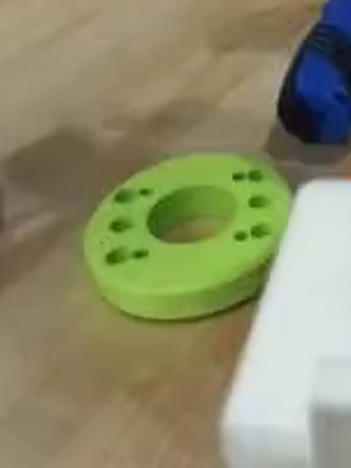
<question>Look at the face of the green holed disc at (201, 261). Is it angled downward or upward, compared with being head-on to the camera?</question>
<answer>Up.</answer>
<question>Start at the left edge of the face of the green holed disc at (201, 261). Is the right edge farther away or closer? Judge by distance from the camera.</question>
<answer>Closer.</answer>
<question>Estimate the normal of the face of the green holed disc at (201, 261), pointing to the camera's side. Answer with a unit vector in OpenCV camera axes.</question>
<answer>[-0.20, -0.72, -0.67]</answer>
